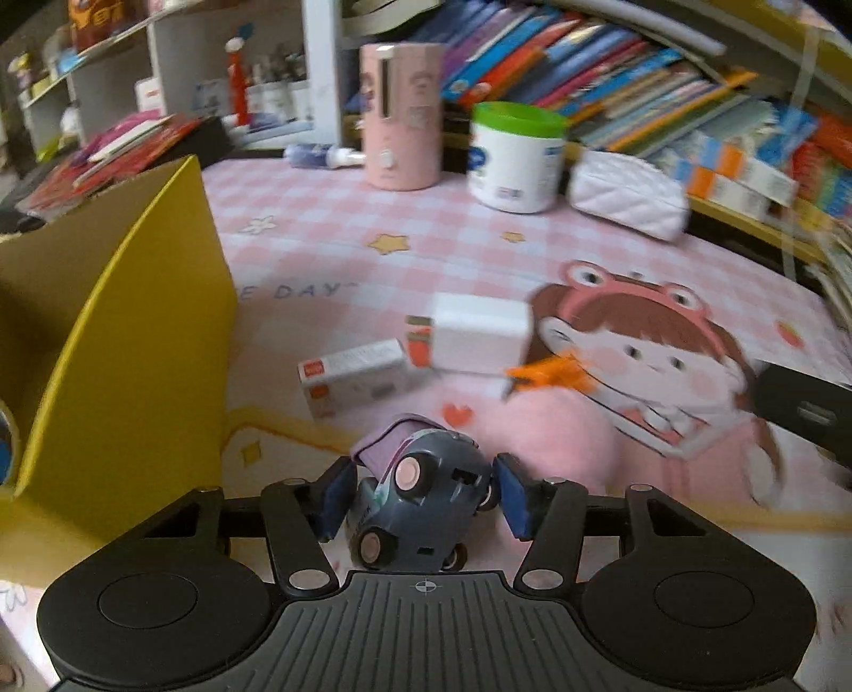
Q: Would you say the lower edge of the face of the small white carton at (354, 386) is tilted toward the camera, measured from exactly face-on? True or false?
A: False
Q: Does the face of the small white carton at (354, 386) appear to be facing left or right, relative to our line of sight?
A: Right
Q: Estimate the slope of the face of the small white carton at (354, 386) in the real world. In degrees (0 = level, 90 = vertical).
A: 87°
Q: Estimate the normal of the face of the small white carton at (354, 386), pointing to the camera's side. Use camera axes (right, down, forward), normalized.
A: (0.36, 0.64, -0.68)
